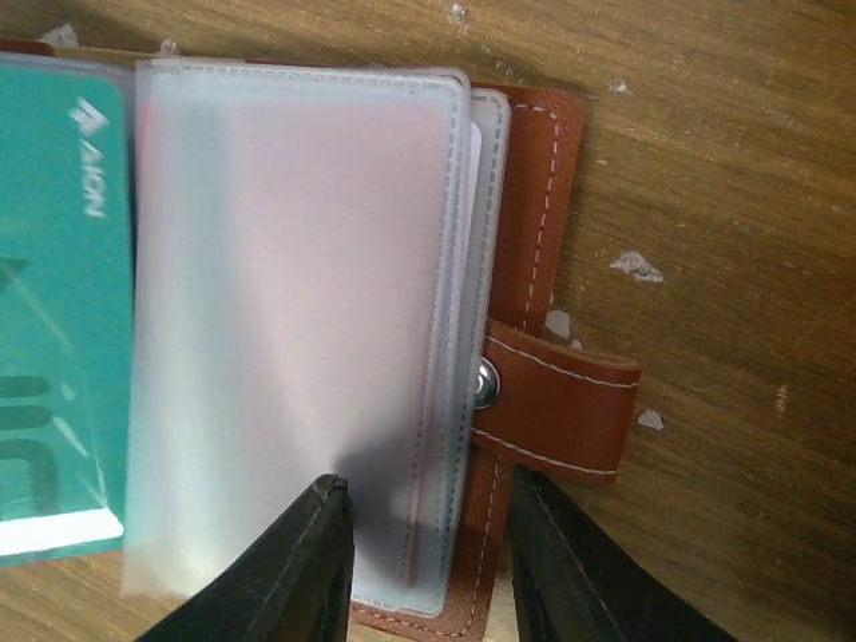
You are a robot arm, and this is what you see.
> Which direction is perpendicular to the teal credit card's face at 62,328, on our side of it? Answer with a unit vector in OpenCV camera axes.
x=0.29, y=0.19, z=-0.94
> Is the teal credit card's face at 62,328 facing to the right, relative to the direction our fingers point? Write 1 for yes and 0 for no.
1
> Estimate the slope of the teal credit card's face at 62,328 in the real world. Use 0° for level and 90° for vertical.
28 degrees
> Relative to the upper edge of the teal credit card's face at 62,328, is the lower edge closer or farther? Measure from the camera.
Farther
